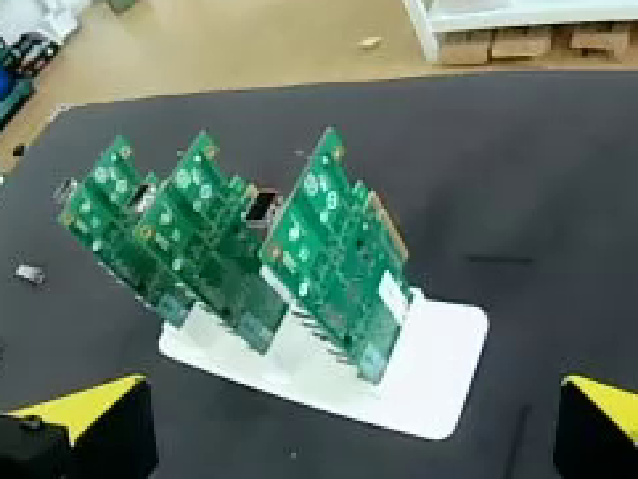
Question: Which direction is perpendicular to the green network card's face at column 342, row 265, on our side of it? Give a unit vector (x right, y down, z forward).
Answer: (0.80, 0.11, -0.58)

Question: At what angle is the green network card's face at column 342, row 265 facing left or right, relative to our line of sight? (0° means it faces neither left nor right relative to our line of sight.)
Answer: 57° right.

